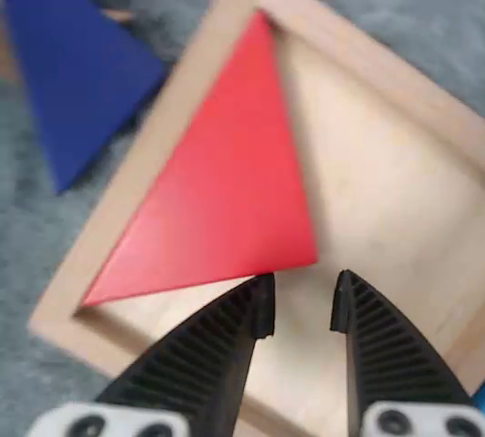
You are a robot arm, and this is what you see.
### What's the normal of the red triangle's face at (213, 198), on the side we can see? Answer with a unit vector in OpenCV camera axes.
(-0.15, 0.13, -0.98)

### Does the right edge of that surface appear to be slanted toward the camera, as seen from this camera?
yes

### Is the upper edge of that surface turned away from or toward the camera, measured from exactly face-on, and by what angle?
toward the camera by 5 degrees

